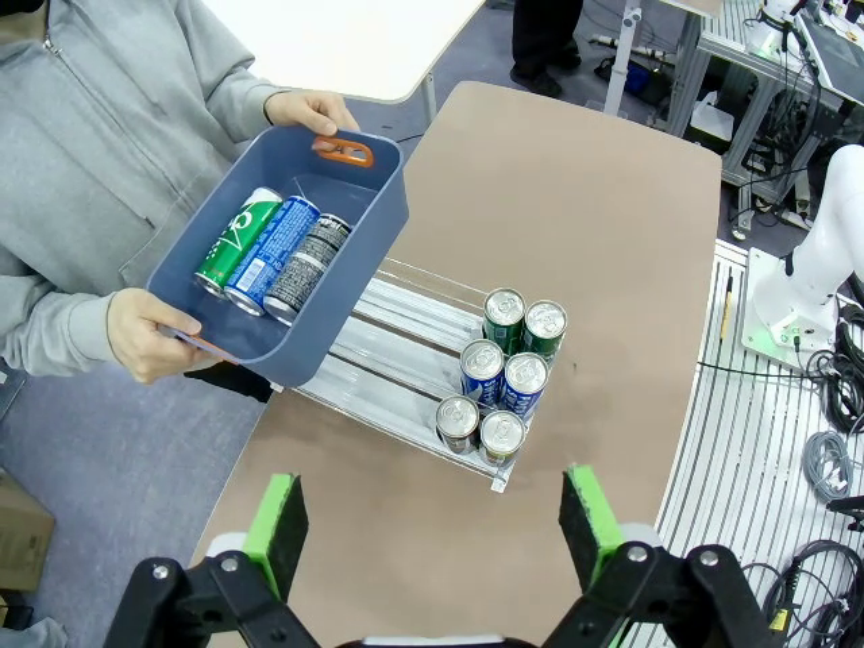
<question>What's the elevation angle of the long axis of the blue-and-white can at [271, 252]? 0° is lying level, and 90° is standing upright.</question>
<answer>1°</answer>
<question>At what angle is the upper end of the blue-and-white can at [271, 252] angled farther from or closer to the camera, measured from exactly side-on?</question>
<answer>farther by 18°</answer>
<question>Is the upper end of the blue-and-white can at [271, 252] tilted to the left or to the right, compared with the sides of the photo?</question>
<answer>right</answer>
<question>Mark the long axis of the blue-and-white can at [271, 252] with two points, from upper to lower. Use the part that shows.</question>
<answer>[307, 200] and [236, 305]</answer>
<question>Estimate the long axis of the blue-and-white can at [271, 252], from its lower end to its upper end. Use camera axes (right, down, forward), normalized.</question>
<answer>[0.44, -0.83, 0.34]</answer>
